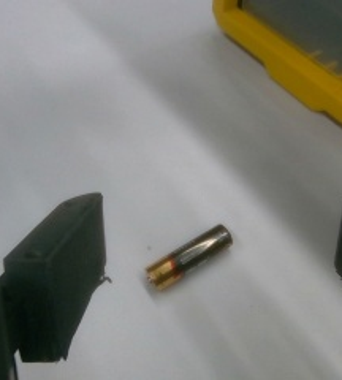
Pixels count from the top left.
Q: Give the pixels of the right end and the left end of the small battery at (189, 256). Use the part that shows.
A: (228, 231) and (149, 281)
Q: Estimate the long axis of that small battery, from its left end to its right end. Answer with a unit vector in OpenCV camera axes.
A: x=0.84, y=-0.46, z=0.28
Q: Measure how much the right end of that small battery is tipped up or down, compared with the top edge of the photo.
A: 32° up.
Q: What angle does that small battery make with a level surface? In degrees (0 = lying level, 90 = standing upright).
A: 1°.
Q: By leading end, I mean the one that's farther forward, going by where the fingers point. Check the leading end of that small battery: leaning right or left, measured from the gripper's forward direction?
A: Right.
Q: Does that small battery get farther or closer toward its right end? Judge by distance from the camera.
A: Farther.
